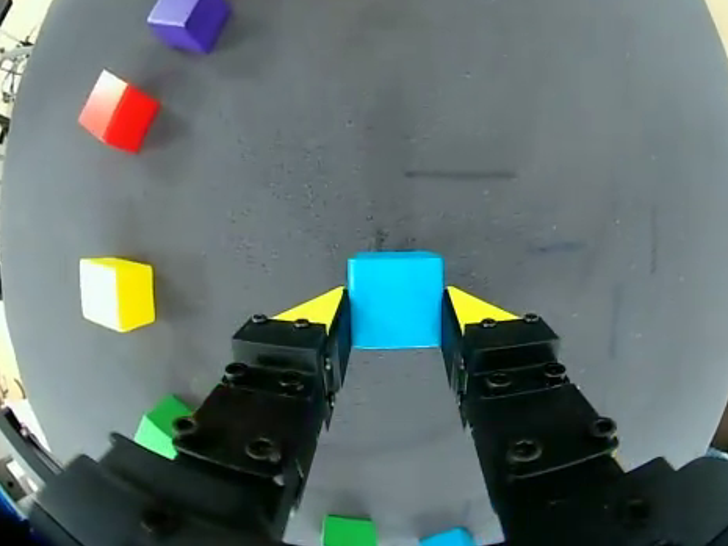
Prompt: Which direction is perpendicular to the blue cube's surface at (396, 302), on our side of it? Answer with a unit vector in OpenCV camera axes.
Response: (-0.06, 0.18, -0.98)

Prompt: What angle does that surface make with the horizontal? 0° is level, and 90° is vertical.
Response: 3°

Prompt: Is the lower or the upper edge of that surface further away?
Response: Lower

